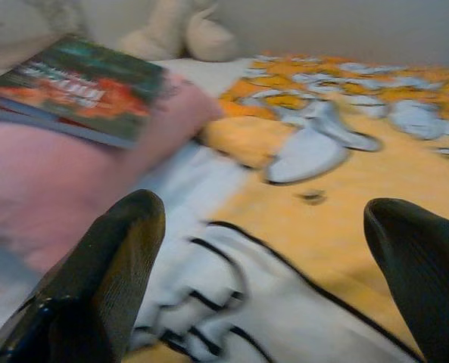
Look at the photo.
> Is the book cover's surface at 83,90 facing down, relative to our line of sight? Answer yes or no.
No
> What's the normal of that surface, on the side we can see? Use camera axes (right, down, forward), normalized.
(0.34, -0.71, -0.62)
